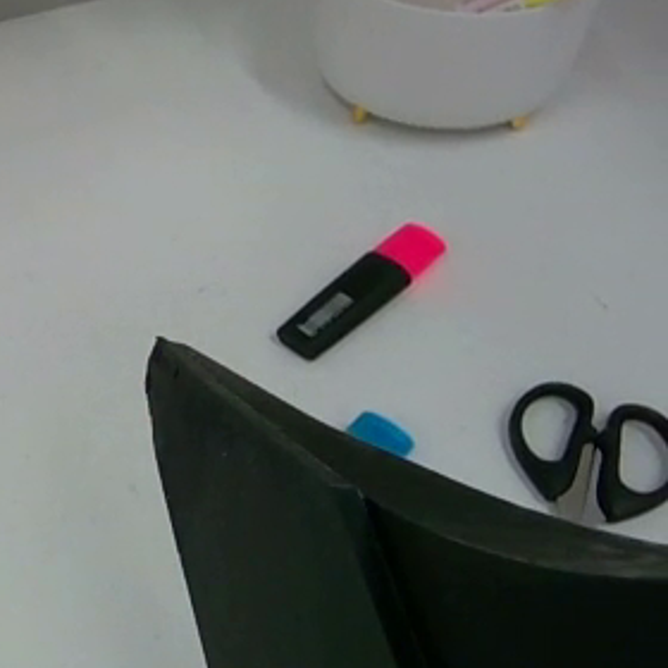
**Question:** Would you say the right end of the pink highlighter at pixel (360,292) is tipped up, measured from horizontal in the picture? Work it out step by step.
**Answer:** Ends: right (433,231); left (290,351)
Result: yes

